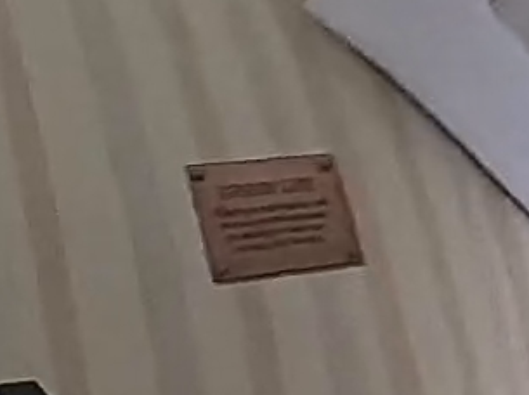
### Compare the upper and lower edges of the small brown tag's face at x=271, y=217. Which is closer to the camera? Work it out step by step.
Normal (right, down, forward): x=0.45, y=-0.45, z=-0.78
Result: Lower

